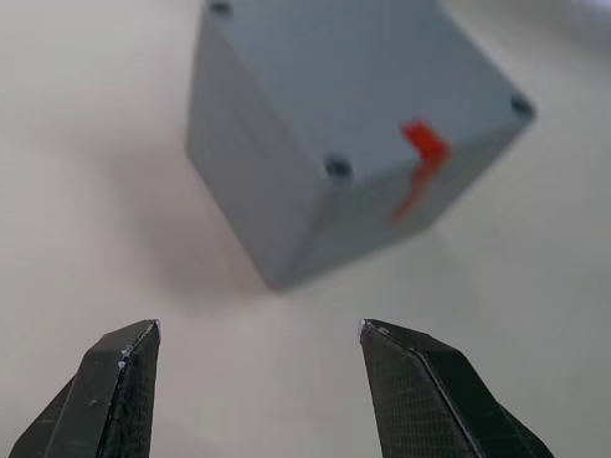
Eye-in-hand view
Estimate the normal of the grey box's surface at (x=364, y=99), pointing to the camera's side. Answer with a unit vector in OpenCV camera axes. x=0.33, y=-0.55, z=-0.77
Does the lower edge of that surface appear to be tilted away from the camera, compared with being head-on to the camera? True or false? false
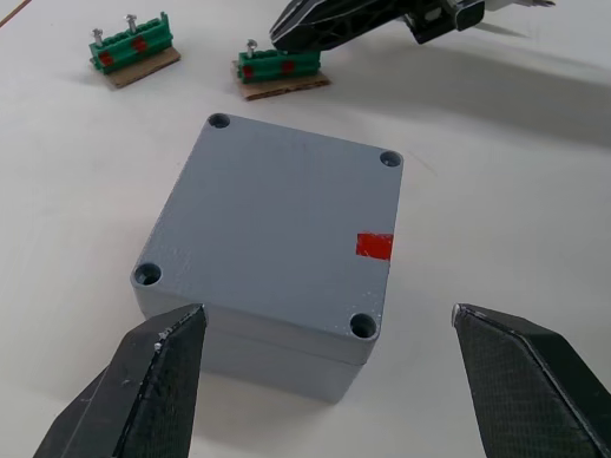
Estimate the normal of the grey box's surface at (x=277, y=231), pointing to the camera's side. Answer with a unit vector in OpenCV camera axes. x=0.12, y=-0.61, z=-0.79
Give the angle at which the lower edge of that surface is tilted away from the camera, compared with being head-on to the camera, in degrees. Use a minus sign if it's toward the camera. -37
